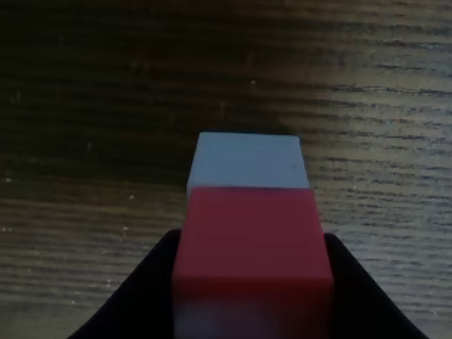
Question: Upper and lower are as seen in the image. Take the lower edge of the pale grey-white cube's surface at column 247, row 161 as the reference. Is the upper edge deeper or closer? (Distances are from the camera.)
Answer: deeper

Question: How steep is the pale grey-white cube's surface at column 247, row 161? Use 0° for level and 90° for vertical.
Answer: 89°

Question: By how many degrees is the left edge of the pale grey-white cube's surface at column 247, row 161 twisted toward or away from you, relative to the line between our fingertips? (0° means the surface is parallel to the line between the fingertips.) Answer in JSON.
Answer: {"direction": "toward", "degrees": 3}

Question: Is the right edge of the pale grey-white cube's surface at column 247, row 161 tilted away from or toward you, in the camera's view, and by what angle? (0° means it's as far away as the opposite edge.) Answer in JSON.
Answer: {"direction": "away", "degrees": 5}

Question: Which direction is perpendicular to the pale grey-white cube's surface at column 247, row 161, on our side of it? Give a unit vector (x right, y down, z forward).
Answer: x=0.02, y=-0.88, z=-0.48

